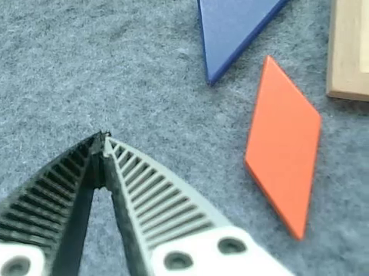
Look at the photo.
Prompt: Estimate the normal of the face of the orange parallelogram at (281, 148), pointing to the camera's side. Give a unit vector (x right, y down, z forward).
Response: (-0.09, -0.20, -0.98)

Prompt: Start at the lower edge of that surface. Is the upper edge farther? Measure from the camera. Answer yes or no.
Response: yes

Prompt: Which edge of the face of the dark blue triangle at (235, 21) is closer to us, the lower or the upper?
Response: lower

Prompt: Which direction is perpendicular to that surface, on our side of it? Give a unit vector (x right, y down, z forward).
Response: (-0.05, -0.14, -0.99)

